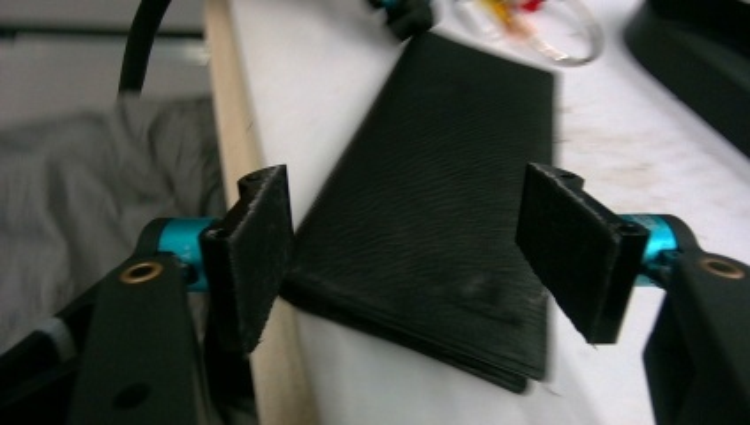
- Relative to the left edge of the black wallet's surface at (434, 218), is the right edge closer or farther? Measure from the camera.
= farther
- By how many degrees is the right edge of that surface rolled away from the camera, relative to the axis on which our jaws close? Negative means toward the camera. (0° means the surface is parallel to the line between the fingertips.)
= 9
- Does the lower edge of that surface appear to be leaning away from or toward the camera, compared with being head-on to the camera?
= toward
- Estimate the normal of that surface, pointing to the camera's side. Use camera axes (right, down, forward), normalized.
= (0.16, -0.58, -0.80)
